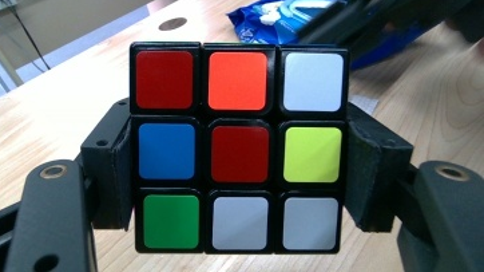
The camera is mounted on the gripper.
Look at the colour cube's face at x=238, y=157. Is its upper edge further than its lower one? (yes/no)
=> No
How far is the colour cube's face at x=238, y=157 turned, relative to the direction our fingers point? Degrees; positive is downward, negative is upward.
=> -14
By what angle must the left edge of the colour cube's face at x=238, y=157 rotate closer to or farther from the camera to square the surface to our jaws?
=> Turn it 1 degree closer to the camera
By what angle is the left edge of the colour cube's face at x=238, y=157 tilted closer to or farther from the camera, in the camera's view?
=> 6 degrees closer to the camera
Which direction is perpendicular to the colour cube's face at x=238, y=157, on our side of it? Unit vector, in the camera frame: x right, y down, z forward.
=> (0.12, 0.14, -0.98)
